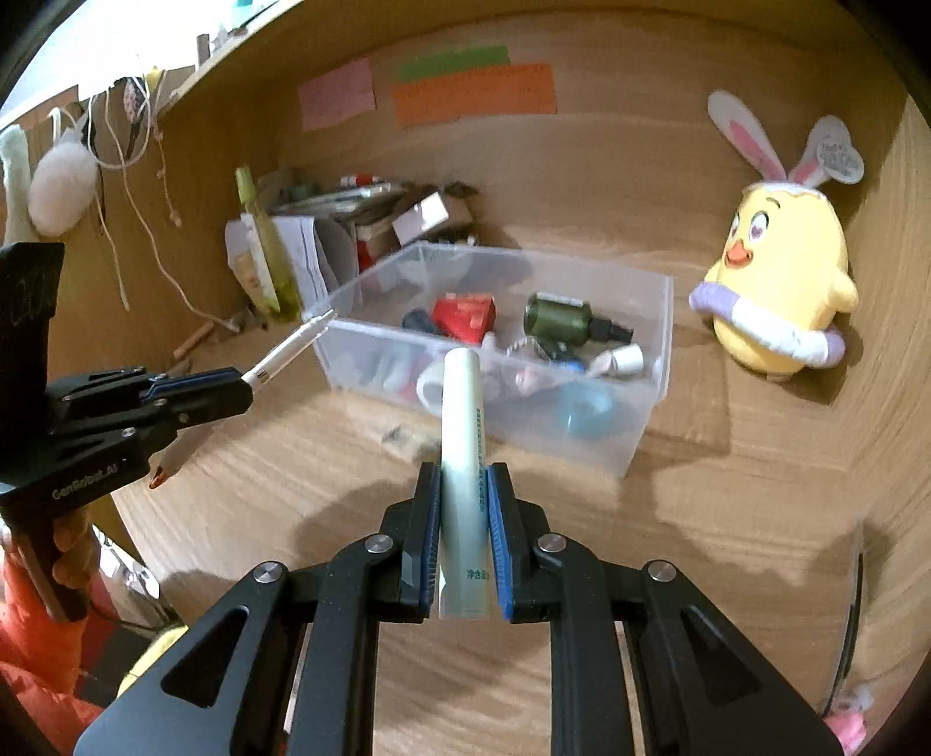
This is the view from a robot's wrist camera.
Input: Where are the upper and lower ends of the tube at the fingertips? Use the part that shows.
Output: <461, 347> and <466, 618>
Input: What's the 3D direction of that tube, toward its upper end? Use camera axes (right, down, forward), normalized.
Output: [-0.02, -0.76, 0.65]
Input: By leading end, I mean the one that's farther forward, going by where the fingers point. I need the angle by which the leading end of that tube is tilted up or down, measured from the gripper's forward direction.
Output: 36 degrees up
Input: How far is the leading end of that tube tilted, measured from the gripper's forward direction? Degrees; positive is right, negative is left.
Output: -1
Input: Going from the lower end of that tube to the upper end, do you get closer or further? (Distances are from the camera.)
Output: further
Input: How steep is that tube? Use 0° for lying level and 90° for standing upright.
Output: 11 degrees
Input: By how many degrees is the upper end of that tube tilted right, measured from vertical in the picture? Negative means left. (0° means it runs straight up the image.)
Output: -1
